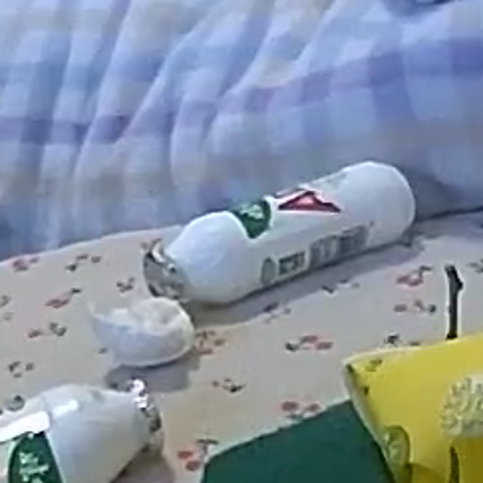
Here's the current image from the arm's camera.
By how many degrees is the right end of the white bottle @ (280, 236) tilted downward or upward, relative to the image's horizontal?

upward by 20°

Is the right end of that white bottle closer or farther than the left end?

farther

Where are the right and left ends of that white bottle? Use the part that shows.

(412, 191) and (149, 286)

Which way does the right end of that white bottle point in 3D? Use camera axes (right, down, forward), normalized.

(0.88, -0.32, 0.36)

